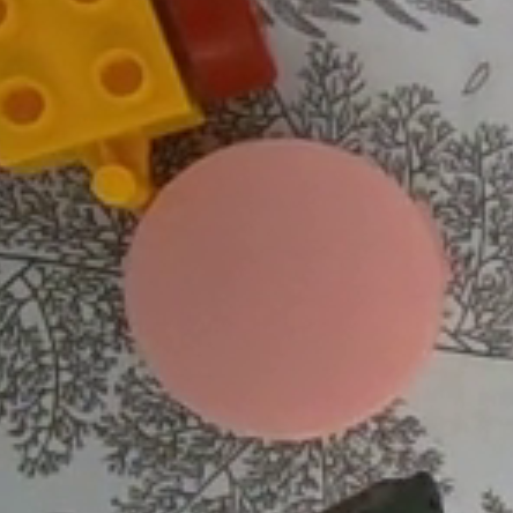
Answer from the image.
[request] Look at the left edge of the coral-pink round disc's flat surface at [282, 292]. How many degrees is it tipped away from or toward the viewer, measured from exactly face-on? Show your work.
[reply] Normal (right, down, forward): x=-0.11, y=-0.04, z=-0.99
Result: Away by 5 deg
